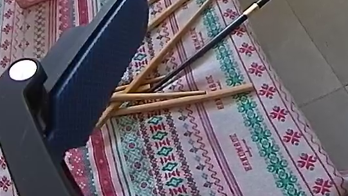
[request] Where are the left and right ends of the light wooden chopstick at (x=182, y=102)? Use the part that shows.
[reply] (x=110, y=113) and (x=253, y=86)
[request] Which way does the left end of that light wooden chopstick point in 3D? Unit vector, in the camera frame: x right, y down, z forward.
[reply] x=-0.95, y=0.22, z=0.20
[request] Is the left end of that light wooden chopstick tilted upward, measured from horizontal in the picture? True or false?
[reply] False.
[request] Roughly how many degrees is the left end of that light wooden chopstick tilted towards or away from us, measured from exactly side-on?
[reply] Away by 11°.
